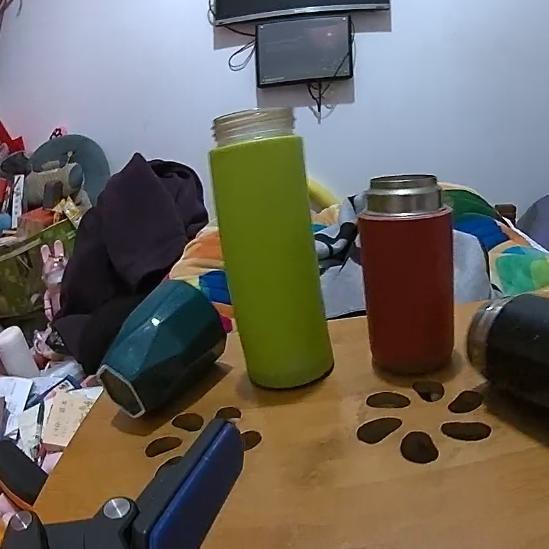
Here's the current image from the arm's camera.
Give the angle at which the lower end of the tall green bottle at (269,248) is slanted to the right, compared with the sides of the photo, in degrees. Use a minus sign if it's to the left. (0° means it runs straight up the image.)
8
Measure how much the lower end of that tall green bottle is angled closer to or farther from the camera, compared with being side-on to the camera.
farther by 14 degrees
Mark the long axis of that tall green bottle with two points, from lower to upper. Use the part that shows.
(295,386) and (255,109)
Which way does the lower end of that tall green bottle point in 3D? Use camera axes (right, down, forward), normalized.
(0.16, 0.95, 0.28)
